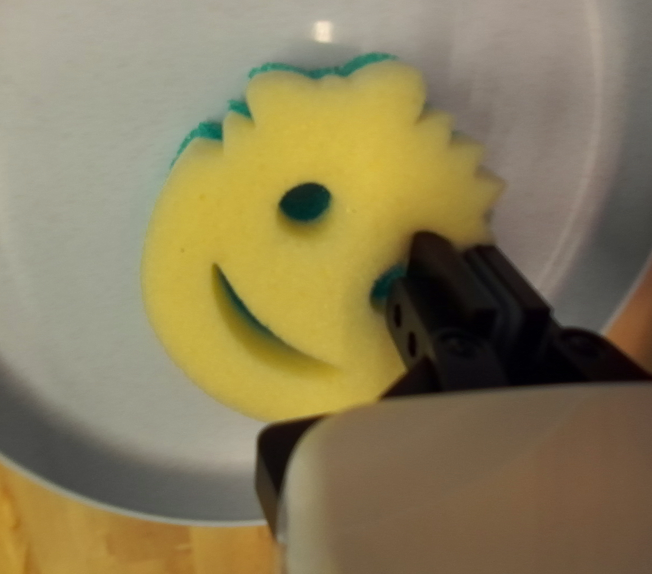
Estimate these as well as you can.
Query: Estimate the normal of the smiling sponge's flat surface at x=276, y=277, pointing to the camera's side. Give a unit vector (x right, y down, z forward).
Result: (0.12, 0.35, -0.93)
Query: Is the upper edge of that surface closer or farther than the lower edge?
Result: closer
